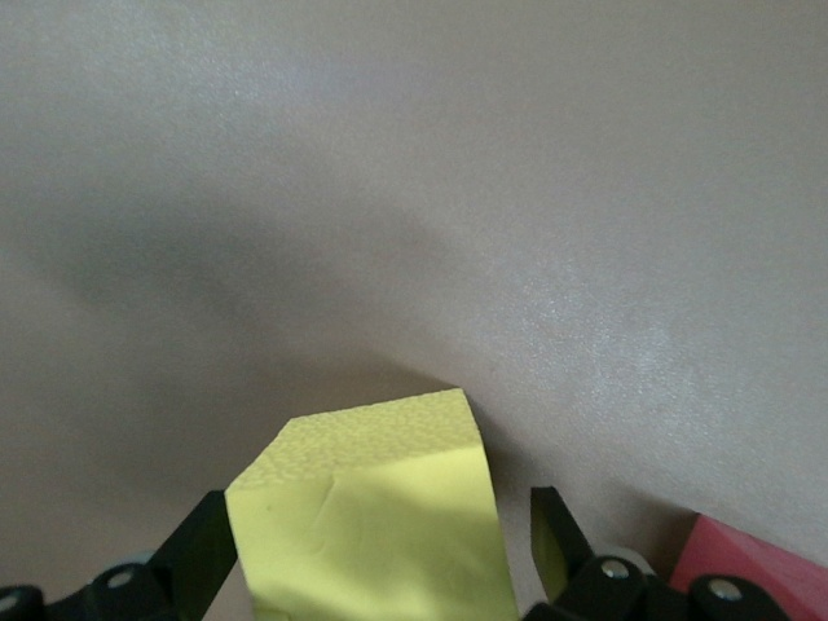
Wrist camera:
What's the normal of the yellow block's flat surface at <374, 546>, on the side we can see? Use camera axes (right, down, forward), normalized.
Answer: [0.00, -0.02, -1.00]
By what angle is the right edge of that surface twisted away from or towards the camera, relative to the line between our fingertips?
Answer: 0 degrees.
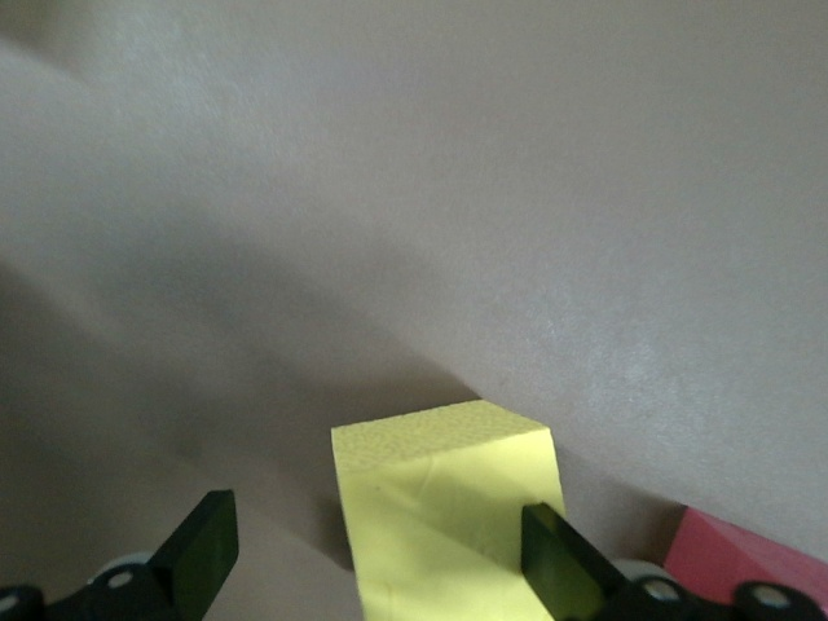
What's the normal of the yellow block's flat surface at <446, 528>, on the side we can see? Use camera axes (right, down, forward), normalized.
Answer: [0.12, -0.04, -0.99]
